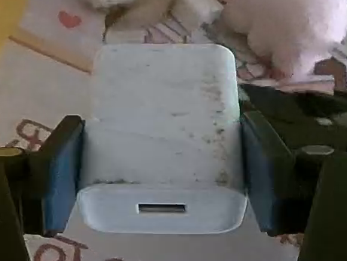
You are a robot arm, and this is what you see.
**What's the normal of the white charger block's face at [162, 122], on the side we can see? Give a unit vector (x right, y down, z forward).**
[-0.03, -0.52, -0.85]

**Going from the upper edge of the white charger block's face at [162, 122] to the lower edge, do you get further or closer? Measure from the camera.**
closer

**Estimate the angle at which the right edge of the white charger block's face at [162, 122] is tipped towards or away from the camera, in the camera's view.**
towards by 3°

